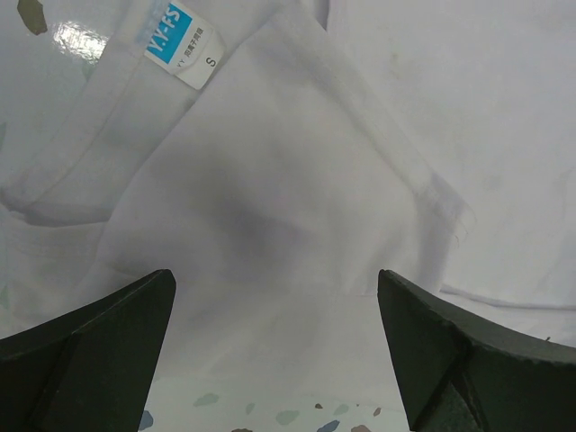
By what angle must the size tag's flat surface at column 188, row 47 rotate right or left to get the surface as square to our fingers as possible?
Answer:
turn it 19° left
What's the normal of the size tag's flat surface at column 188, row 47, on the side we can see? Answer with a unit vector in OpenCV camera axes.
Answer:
(0.28, 0.28, -0.92)
